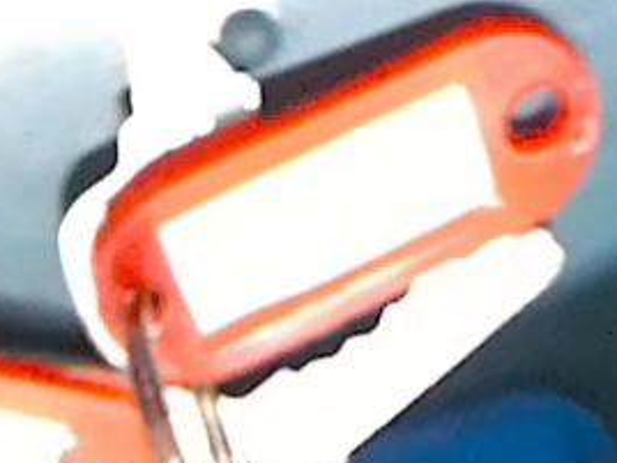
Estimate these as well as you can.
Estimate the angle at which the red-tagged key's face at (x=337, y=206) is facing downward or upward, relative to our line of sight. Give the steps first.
Normal (right, down, forward): [0.28, 0.60, -0.75]
Result: 38 deg down

